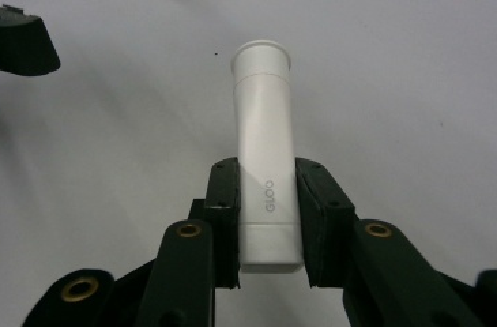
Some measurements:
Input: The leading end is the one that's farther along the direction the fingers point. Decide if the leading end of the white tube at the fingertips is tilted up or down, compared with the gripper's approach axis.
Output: up
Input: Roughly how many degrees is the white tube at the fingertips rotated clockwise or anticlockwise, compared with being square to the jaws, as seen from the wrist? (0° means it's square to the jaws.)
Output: 3° anticlockwise
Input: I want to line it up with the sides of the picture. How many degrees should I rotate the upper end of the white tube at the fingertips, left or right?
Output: turn it 4° right
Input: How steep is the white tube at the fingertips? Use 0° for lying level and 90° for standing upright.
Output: 12°
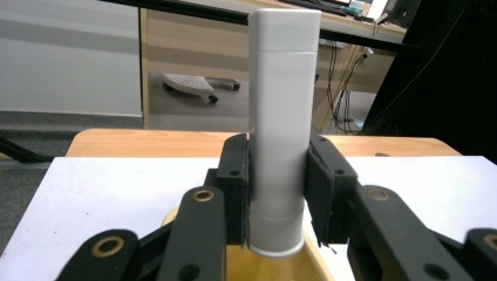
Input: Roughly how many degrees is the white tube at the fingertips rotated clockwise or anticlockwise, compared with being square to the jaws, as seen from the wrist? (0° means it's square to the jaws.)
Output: 0°
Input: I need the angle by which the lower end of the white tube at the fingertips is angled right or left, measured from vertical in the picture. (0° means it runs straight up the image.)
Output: 2° left
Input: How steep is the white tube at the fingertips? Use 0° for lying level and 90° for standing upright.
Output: 70°
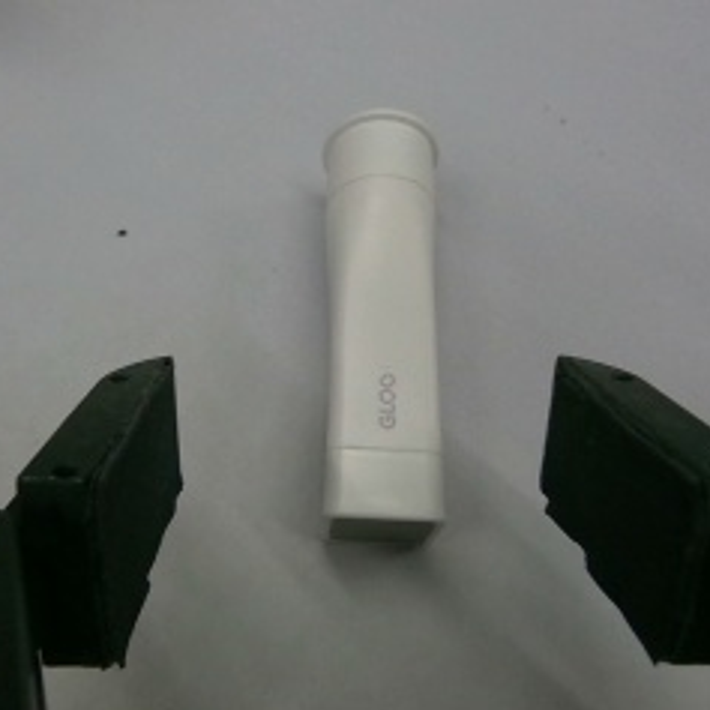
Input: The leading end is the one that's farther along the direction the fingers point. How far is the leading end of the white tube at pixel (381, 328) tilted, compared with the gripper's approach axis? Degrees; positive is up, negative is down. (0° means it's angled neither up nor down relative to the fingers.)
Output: 44
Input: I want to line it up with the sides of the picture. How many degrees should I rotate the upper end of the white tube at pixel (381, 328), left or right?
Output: turn it 1° right
